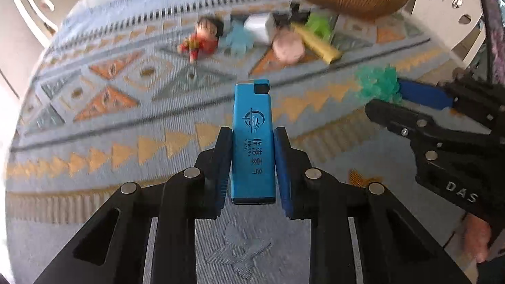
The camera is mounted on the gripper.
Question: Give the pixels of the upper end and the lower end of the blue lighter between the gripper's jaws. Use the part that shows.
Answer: x=253, y=79 and x=252, y=204

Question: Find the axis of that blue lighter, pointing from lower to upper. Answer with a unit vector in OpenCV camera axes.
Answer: [0.01, -0.91, 0.41]

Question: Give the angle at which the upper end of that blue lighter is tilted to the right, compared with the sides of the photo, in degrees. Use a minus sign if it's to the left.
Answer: 1

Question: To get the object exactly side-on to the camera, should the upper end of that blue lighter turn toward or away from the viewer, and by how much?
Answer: Turn it 26 degrees toward the viewer.

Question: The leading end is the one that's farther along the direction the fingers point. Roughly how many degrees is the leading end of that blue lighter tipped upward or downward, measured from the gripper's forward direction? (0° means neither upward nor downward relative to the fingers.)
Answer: 33 degrees up.

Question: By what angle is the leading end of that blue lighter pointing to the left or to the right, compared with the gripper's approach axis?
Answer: 1 degree right.

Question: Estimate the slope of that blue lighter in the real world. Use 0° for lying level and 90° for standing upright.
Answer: 3 degrees.

